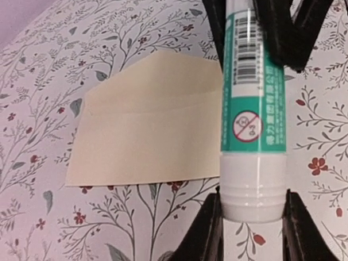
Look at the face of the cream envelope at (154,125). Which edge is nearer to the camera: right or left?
right

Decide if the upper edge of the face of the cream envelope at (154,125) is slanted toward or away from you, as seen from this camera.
away

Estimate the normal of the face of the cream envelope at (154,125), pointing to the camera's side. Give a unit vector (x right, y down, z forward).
[-0.25, -0.60, -0.76]

